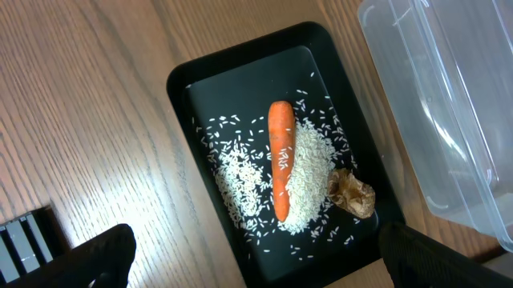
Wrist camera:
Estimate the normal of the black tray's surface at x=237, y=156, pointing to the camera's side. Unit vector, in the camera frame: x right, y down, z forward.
x=0.11, y=-0.05, z=-0.99
